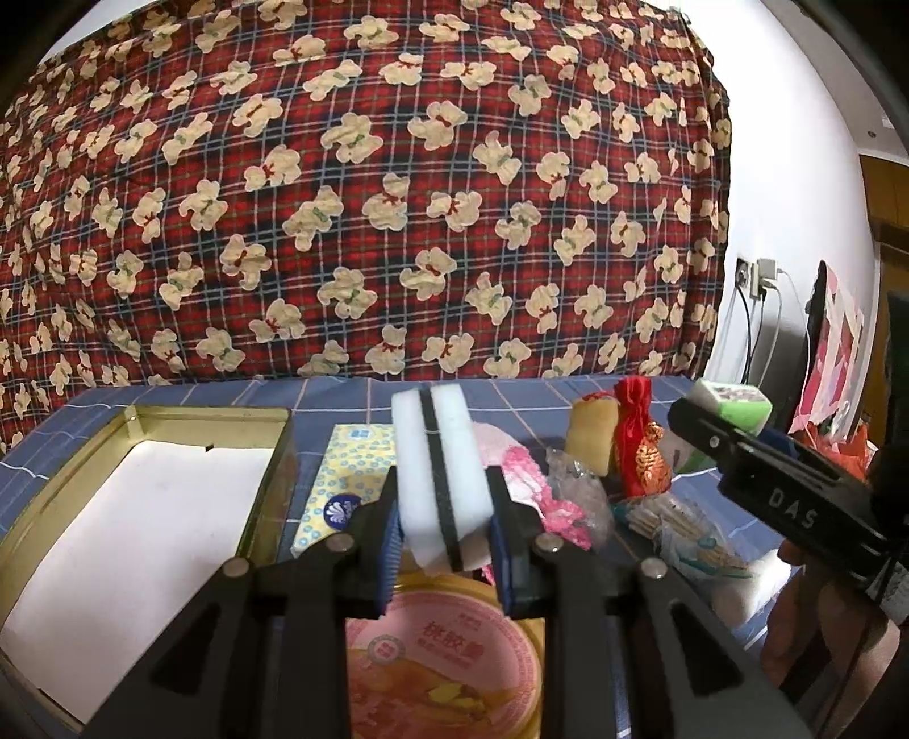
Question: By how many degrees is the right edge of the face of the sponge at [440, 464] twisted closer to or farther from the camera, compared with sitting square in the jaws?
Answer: closer by 5°

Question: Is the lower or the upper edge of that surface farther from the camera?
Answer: upper

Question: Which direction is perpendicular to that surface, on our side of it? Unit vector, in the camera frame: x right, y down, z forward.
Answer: (-0.05, -0.76, -0.65)

